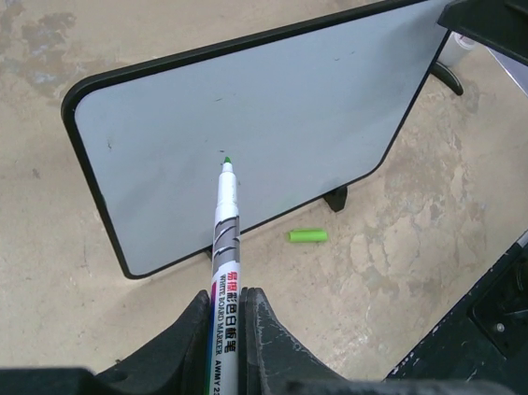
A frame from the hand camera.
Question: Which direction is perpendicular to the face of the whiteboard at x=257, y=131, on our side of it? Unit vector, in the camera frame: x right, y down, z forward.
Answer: [0.52, 0.71, -0.47]

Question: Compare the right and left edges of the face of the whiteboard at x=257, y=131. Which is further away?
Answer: Right

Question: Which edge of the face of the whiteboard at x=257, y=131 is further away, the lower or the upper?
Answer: Lower

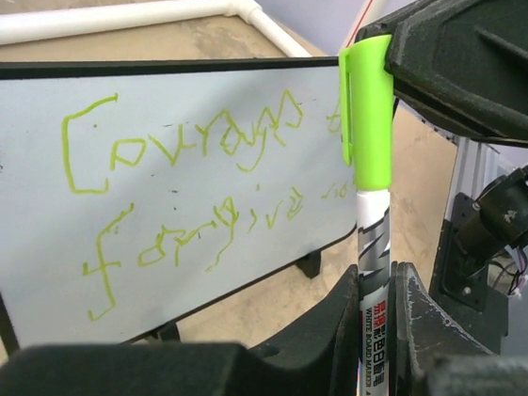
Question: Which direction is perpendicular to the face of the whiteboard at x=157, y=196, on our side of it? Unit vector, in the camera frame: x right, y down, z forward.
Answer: [0.55, 0.56, -0.62]

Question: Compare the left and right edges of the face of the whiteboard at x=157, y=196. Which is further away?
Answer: Right

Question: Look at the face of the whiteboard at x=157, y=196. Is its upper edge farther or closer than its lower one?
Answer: Closer

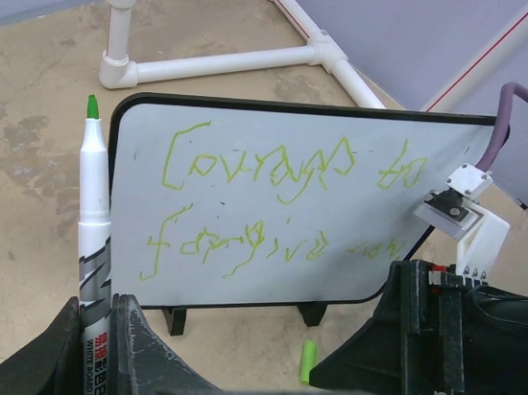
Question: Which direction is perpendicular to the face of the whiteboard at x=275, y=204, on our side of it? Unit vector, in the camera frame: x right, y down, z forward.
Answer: [0.34, 0.62, -0.71]

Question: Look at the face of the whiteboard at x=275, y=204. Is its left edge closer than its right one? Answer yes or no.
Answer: Yes

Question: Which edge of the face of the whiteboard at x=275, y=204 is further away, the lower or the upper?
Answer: Lower

